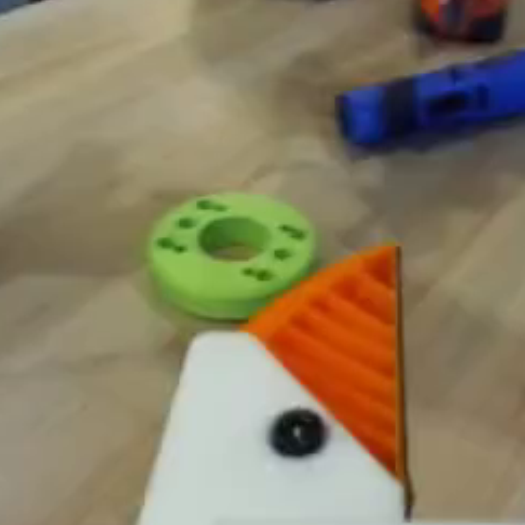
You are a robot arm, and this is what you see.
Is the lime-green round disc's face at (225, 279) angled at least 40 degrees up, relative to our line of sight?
yes
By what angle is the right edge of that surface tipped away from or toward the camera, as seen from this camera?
4 degrees toward
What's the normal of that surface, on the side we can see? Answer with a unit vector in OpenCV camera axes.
(-0.02, -0.76, -0.65)
